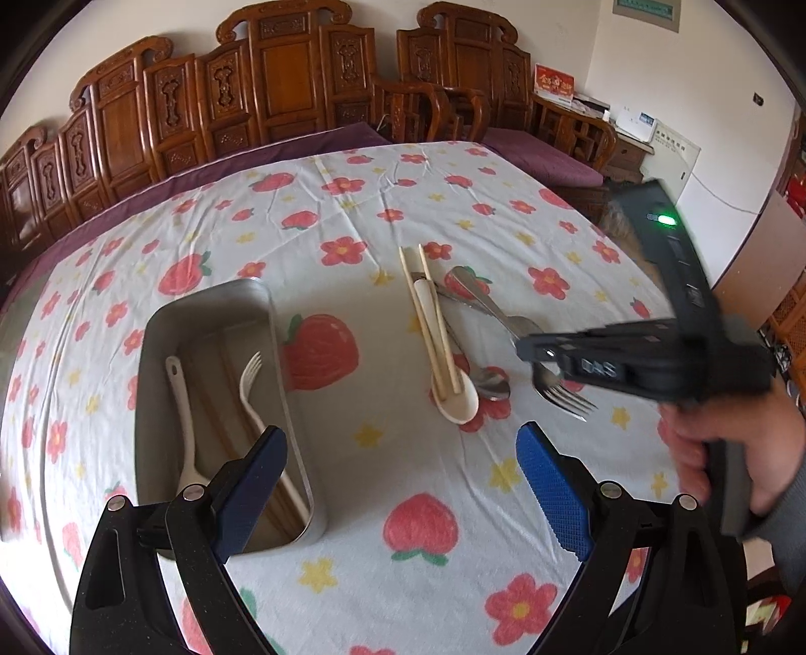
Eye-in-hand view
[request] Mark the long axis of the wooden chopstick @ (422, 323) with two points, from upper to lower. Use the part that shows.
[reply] (399, 247) and (444, 400)
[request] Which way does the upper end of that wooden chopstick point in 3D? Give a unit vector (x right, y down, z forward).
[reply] x=-0.19, y=-0.76, z=0.62
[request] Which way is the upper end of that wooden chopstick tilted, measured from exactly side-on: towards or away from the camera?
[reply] Away
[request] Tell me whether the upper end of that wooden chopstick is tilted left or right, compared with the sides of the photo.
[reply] Left
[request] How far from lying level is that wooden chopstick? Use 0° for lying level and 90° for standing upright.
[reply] 1°
